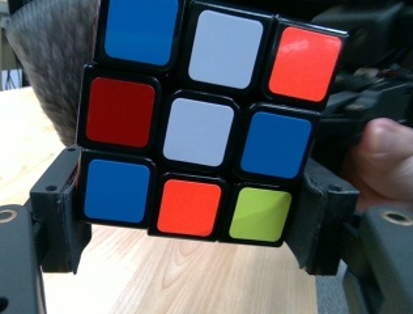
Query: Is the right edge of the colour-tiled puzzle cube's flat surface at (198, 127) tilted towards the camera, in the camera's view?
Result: No.
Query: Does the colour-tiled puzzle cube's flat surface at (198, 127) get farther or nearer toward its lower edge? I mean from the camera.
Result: Farther.
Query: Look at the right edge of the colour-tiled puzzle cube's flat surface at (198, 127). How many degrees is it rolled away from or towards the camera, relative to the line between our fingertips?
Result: Away from the camera by 1°.
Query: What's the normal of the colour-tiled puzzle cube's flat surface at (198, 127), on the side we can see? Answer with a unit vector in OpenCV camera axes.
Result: (0.22, 0.27, -0.94)
